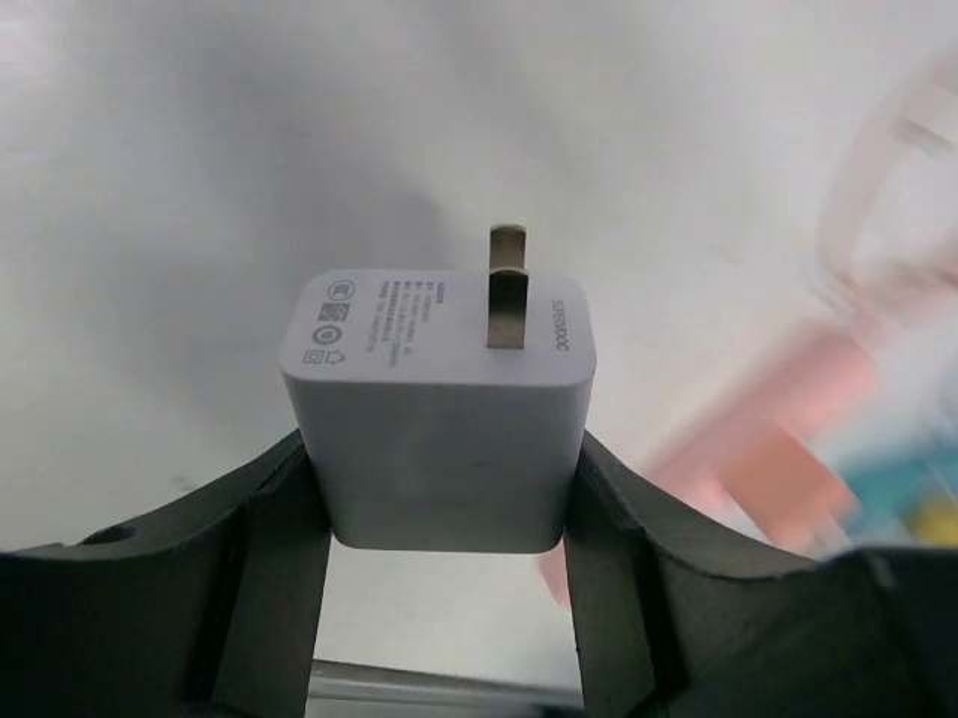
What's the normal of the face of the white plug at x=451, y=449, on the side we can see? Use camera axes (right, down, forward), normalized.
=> (-0.02, 0.69, -0.73)
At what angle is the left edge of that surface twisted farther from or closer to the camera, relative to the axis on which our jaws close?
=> farther by 1 deg
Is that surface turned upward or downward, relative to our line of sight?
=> down
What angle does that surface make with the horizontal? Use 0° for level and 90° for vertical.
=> 22 deg
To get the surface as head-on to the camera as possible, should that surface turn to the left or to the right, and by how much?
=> turn it right by 5 deg
